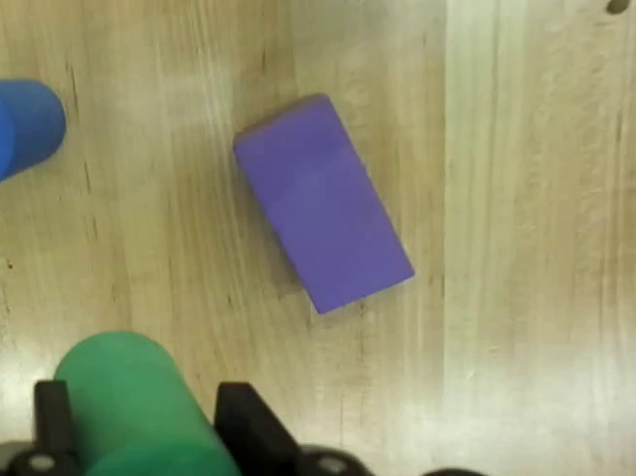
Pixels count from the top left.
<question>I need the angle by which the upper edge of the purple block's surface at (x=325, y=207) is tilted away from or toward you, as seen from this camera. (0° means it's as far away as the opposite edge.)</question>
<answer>toward by 10°</answer>
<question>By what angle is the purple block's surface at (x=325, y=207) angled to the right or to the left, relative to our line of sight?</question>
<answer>right by 5°</answer>
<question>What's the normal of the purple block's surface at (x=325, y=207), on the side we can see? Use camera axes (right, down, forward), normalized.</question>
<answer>(0.07, 0.22, -0.97)</answer>
